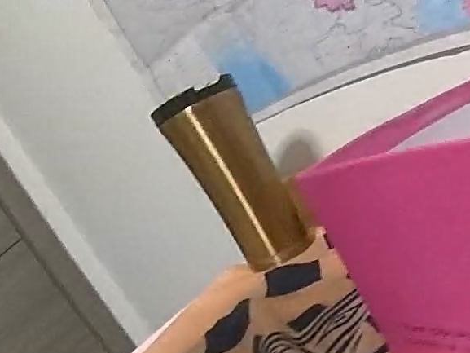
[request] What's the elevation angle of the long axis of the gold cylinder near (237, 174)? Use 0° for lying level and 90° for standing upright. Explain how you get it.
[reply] Ends: upper (187, 89); lower (286, 261)
Axis, lower to upper (right, down, forward): (-0.48, -0.87, -0.14)
Up: (-0.48, -0.87, -0.07)
Result: 86 degrees
